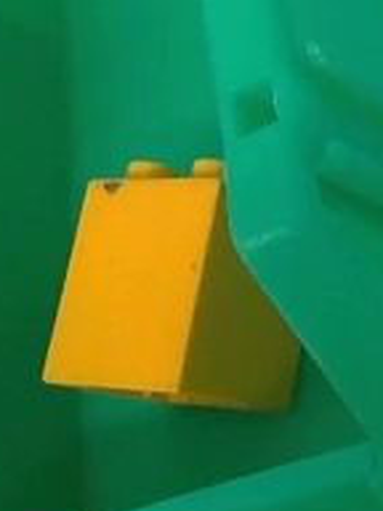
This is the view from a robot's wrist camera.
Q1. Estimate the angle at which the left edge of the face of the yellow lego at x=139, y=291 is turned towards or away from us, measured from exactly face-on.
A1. 44° away from us

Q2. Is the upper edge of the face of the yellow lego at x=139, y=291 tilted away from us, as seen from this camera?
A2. Yep

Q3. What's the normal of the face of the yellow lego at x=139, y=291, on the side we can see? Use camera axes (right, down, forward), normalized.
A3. (-0.65, -0.24, -0.73)

